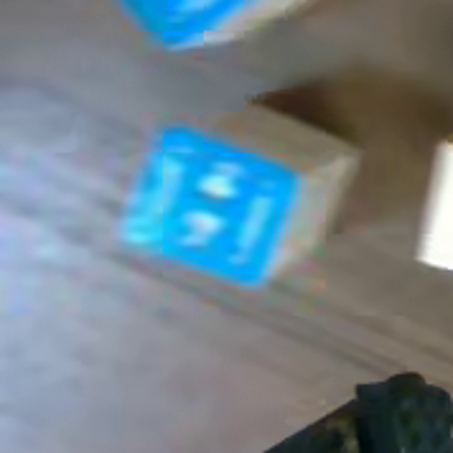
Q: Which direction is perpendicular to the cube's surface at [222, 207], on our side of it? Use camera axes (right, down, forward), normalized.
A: (-0.47, 0.28, -0.84)
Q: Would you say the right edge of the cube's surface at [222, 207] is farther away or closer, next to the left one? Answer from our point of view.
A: Closer.
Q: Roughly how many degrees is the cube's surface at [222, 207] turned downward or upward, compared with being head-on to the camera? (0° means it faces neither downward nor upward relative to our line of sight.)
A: Down by 17°.
